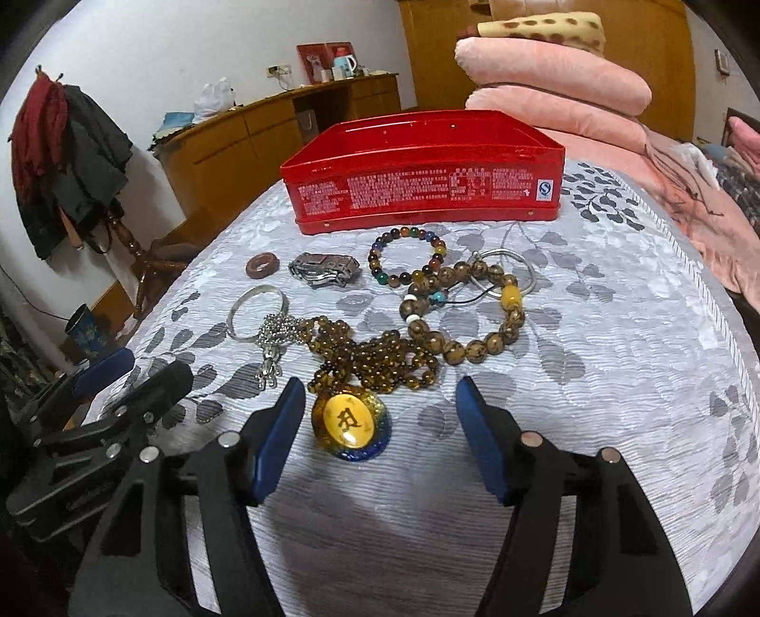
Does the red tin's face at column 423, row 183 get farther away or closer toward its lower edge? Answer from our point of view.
farther away
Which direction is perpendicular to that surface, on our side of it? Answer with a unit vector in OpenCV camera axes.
x=-0.09, y=0.71, z=-0.70
